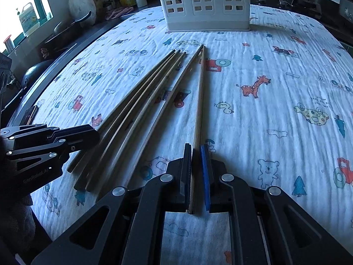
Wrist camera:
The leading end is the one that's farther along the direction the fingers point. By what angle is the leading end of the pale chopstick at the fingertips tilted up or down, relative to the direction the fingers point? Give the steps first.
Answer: Ends: upper [204, 47]; lower [190, 214]
Axis, lower to upper (right, down, forward): [0.15, -0.86, 0.50]
Fingers: [0.11, -0.39, 0.91]
Result: Up by 36°
